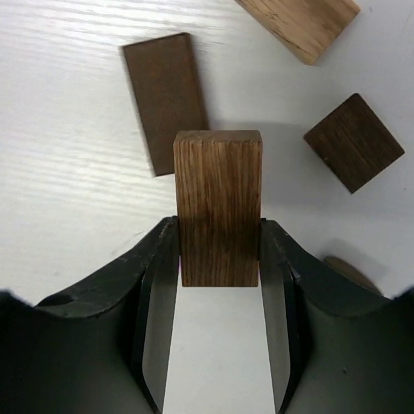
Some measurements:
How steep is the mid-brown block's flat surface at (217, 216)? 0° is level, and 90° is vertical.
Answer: 2°.
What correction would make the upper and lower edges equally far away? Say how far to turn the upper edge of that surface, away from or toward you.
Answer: Turn it away from me by 25°.
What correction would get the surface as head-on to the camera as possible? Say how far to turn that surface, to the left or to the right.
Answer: Turn it to the right by 4°.
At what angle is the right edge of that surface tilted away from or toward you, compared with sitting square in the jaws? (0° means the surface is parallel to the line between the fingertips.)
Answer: Toward me by 3°.
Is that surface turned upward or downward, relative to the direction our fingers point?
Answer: Upward.
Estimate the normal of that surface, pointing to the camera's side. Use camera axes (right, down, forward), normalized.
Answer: x=-0.09, y=0.40, z=-0.91
